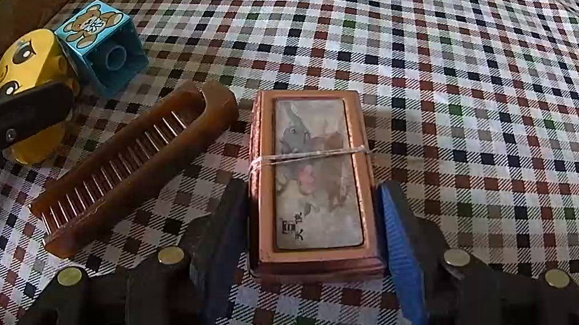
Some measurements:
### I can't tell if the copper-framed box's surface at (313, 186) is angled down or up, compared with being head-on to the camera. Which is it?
up

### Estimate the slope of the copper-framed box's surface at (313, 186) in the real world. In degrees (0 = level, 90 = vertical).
2 deg

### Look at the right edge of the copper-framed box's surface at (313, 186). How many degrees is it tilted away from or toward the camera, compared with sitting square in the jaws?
away by 1 deg

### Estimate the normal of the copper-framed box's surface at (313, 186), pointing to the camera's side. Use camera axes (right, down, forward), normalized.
(-0.03, -0.50, -0.86)

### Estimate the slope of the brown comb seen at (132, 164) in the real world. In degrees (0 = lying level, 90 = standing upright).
1 deg

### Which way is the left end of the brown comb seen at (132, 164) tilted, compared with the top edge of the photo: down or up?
down

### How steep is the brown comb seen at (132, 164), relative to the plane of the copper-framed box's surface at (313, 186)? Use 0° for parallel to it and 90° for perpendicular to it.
1 deg

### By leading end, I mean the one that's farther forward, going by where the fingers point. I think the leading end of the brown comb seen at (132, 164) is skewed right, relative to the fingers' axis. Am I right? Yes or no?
yes

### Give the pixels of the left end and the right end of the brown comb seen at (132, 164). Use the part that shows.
(39, 241) and (230, 91)

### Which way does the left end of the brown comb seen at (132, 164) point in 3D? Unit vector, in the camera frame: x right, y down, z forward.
(-0.70, 0.63, -0.33)

